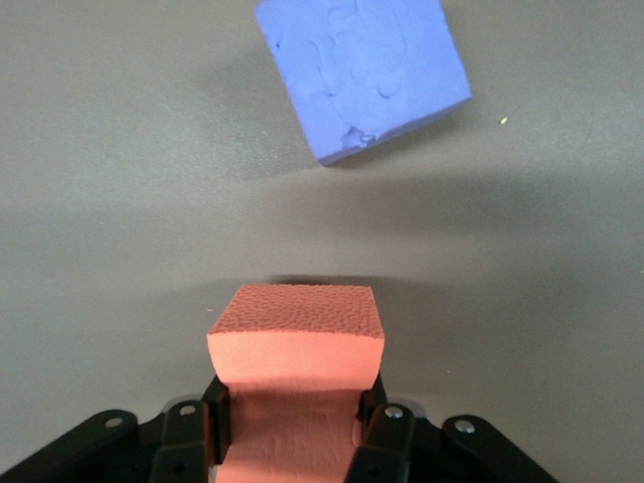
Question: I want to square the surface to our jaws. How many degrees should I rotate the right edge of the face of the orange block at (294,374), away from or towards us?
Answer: 0°

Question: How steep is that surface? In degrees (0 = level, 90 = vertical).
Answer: 4°

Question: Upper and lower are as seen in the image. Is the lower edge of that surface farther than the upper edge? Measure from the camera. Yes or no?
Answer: yes

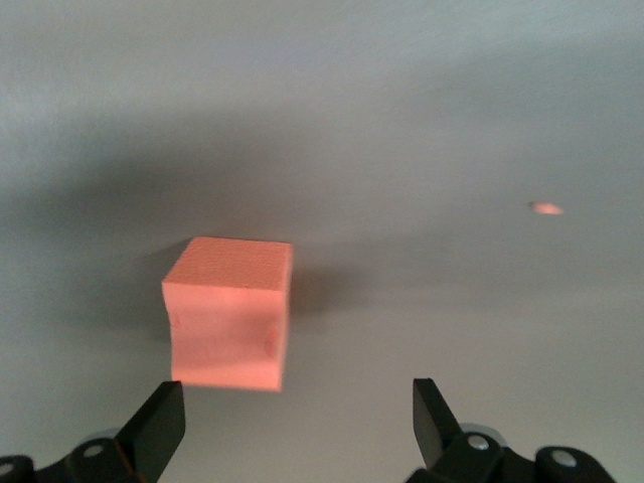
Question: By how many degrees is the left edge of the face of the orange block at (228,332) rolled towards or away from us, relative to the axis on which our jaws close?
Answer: 0°

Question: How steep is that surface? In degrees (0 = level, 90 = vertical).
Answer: 2°

